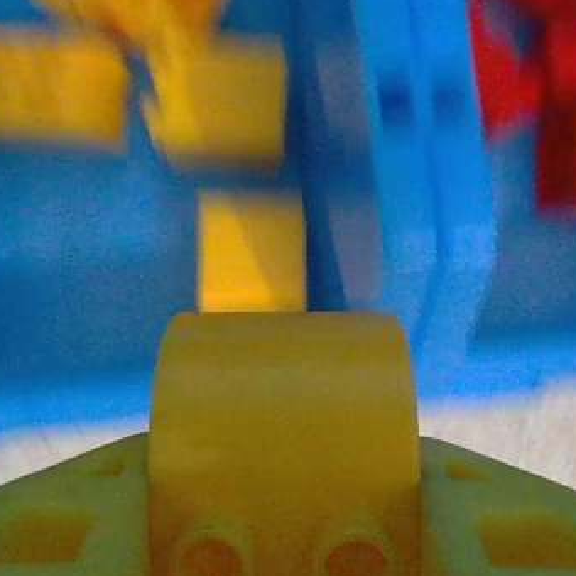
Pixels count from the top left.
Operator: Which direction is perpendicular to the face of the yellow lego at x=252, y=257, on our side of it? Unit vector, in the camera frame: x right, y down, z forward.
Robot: [0.05, -0.07, -1.00]
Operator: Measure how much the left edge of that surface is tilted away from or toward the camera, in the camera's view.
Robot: 0 degrees.
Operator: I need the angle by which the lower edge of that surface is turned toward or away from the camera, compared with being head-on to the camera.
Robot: 6 degrees toward.
